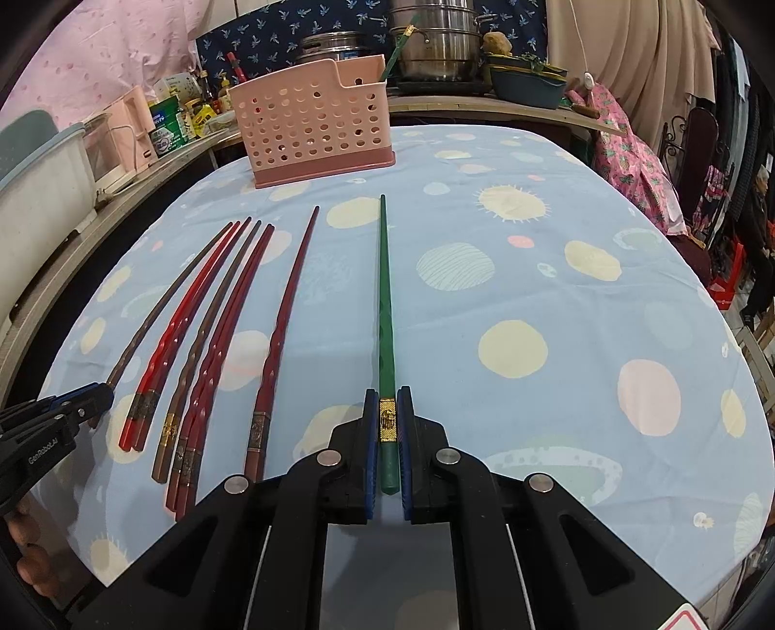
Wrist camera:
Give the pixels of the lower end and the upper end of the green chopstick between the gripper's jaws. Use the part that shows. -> (390,494) and (382,195)
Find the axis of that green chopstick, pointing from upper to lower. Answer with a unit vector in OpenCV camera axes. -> x=0.02, y=0.69, z=-0.72
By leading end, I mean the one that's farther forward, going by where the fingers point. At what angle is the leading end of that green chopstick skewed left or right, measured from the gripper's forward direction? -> Left by 2 degrees
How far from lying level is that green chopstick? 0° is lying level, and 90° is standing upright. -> 3 degrees
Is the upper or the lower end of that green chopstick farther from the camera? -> The upper end
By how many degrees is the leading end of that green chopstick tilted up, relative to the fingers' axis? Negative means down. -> 31
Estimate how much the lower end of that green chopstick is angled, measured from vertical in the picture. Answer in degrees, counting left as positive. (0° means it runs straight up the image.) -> -1
